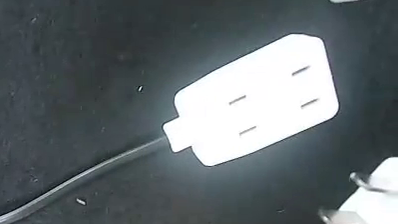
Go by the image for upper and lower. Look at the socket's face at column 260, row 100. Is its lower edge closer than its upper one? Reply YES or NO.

NO

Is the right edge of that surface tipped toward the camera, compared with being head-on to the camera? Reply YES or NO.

NO

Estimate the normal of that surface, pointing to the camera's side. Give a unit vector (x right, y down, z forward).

(0.20, 0.24, -0.95)

